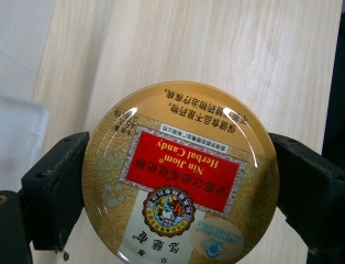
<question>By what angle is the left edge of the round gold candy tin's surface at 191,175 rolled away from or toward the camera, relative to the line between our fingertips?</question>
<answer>1 degree away.</answer>
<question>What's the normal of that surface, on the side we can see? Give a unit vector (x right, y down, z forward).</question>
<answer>(0.05, -0.01, -1.00)</answer>
